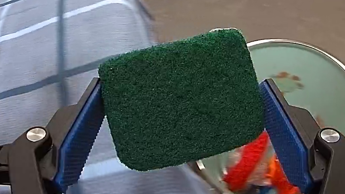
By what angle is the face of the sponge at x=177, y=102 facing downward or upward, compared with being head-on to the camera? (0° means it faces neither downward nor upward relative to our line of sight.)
down by 2 degrees

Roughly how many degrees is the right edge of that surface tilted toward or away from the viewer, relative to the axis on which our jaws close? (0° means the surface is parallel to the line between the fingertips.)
away by 3 degrees

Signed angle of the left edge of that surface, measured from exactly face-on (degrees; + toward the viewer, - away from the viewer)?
2

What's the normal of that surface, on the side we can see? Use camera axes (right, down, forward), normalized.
x=0.02, y=0.00, z=-1.00

